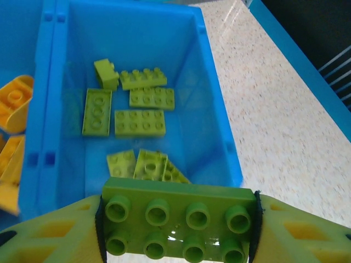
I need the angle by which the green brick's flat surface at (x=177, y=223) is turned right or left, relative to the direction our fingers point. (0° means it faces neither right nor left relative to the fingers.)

left by 1 deg

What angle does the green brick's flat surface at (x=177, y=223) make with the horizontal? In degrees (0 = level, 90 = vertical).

41 deg

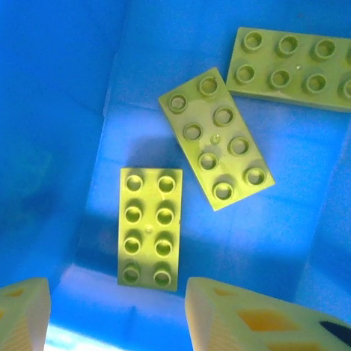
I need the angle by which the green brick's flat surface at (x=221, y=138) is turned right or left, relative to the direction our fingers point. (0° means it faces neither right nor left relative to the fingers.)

left by 12 deg

